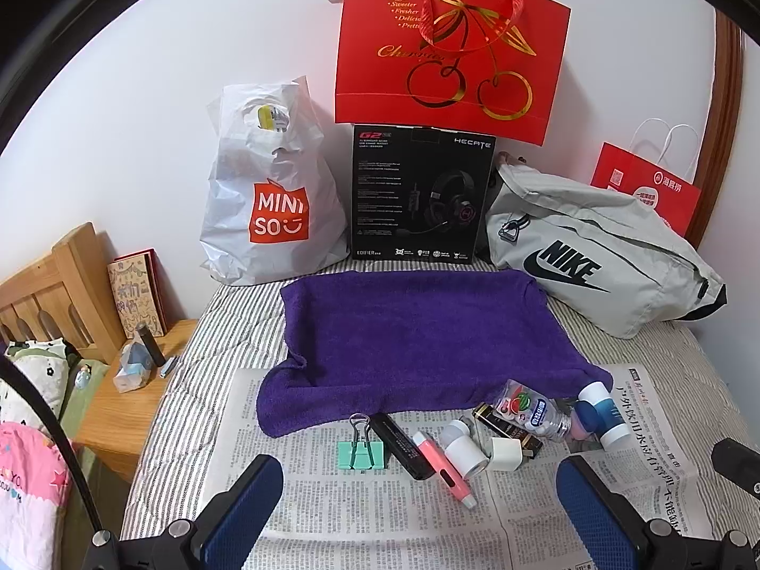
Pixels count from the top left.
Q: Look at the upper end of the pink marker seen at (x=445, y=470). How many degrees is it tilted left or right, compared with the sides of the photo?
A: left by 38°
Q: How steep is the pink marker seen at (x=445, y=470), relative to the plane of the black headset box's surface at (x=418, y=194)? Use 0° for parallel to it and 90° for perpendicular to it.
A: 60°
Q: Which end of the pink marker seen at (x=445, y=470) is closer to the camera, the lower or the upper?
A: lower
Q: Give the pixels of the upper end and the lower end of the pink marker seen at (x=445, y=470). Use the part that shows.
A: (x=416, y=432) and (x=474, y=506)
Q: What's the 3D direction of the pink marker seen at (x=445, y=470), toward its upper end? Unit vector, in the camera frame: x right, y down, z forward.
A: (-0.49, -0.51, 0.71)
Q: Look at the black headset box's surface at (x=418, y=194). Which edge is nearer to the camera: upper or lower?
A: upper
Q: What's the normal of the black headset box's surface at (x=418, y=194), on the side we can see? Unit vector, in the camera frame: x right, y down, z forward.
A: (-0.01, 0.56, -0.83)
